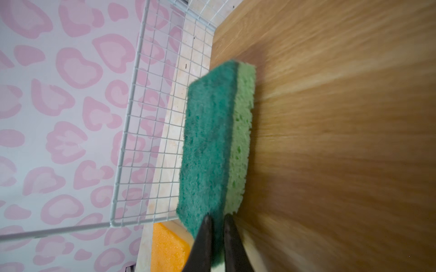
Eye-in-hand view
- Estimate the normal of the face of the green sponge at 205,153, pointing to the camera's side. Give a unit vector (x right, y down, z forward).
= (-0.81, -0.08, -0.58)
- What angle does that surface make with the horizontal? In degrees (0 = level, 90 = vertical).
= 3°
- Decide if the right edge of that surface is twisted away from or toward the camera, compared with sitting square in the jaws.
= toward the camera
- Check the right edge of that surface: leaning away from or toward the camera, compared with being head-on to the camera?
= toward the camera
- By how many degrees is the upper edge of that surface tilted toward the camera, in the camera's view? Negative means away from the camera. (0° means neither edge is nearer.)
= -3
